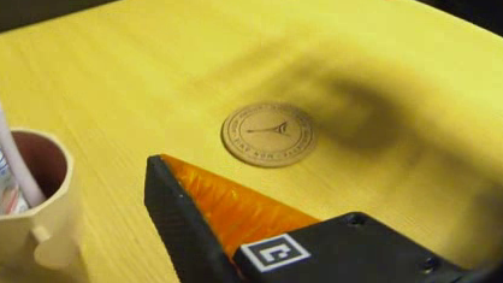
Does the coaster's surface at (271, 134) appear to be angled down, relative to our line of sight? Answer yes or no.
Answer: No.
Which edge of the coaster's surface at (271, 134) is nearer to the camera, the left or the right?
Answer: Left.
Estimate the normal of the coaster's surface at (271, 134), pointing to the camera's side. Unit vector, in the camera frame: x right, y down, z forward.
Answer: x=0.22, y=-0.68, z=-0.70
